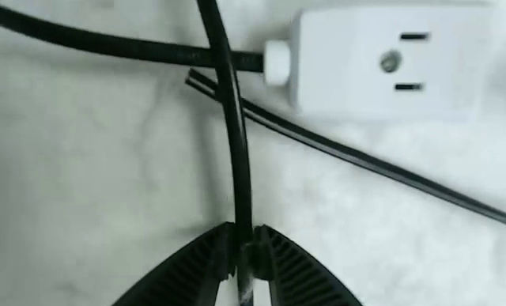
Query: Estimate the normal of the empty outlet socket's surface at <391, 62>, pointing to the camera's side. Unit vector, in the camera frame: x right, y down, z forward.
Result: [-0.05, 0.20, -0.98]
